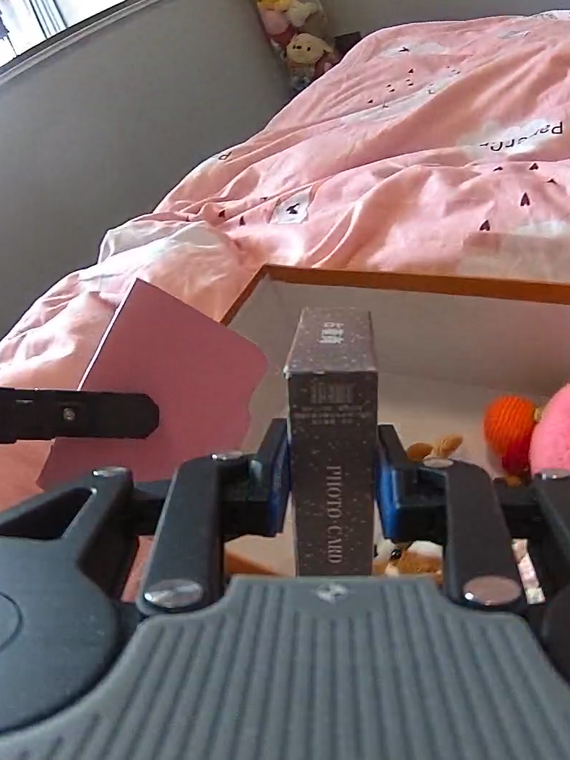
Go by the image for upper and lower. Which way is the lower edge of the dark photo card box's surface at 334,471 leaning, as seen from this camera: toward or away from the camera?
Away from the camera
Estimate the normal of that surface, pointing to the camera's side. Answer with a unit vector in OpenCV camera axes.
x=-0.08, y=0.30, z=-0.95
